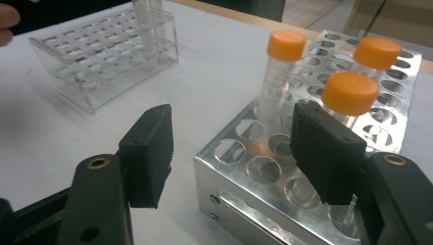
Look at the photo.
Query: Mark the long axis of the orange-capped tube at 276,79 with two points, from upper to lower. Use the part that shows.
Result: 289,31 and 264,124
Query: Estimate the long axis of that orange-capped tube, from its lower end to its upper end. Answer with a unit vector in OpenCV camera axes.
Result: x=0.04, y=-0.71, z=-0.70
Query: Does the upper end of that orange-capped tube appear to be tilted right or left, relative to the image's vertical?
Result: right
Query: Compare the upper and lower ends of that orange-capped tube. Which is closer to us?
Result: the upper end
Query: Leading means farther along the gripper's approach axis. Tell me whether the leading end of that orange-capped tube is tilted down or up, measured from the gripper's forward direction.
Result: down
